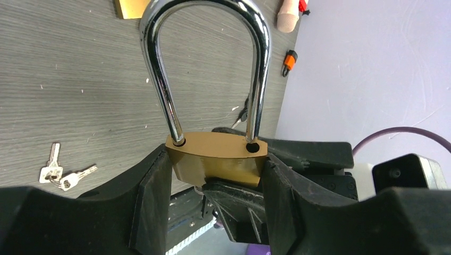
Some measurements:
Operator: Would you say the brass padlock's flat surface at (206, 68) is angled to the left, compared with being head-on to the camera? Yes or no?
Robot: no
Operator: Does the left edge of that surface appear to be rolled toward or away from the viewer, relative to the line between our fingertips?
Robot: toward
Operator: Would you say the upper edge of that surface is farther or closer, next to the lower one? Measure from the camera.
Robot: closer
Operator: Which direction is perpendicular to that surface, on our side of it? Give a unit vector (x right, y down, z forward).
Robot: (0.81, 0.26, -0.52)
